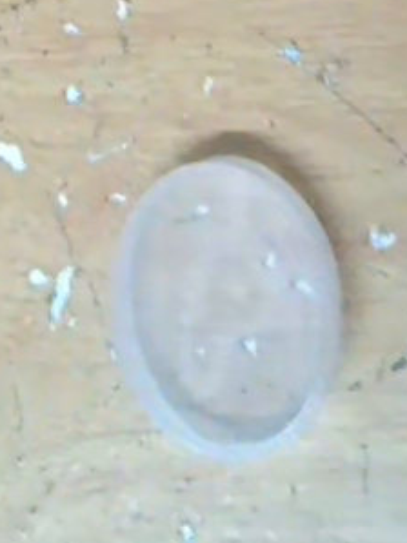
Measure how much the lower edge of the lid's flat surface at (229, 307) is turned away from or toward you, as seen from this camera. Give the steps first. Normal (right, down, forward): x=-0.36, y=0.08, z=-0.93
Result: 6 deg away
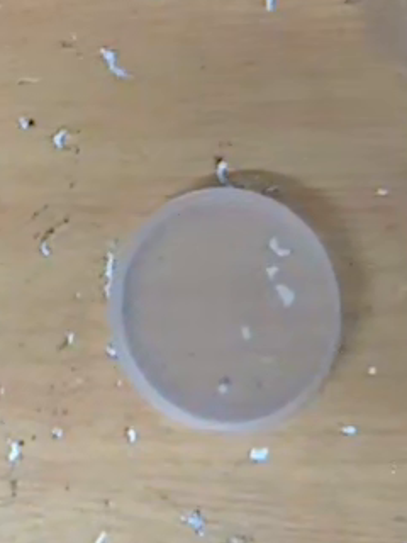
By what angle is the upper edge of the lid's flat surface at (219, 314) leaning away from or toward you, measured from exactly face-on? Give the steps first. Normal (right, down, forward): x=-0.23, y=-0.10, z=-0.97
Result: 4 deg away
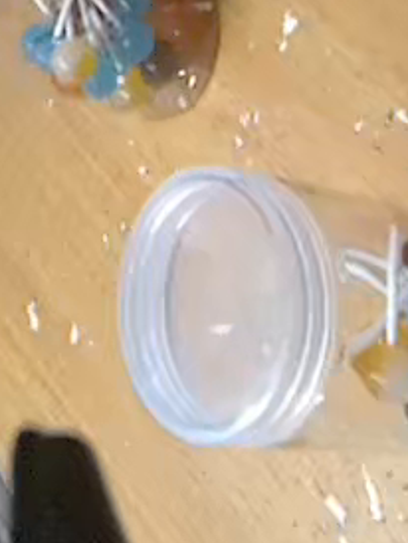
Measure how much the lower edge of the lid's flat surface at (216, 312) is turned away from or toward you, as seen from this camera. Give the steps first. Normal (right, down, forward): x=-0.59, y=-0.08, z=-0.80
Result: 4 deg toward
